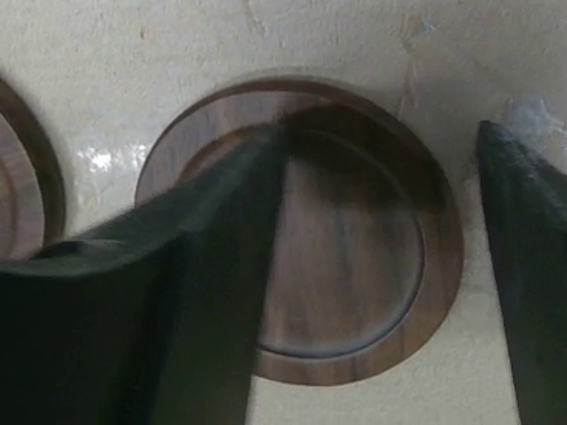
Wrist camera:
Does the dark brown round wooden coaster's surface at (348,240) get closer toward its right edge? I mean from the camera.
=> Yes.
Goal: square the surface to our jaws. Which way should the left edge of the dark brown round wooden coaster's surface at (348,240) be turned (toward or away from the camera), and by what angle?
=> Turn it 8 degrees toward the camera.
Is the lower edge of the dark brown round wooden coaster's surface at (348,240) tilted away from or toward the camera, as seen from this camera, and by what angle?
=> 30 degrees away.
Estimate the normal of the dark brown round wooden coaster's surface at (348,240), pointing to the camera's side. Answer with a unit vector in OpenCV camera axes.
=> (-0.29, 0.45, -0.84)
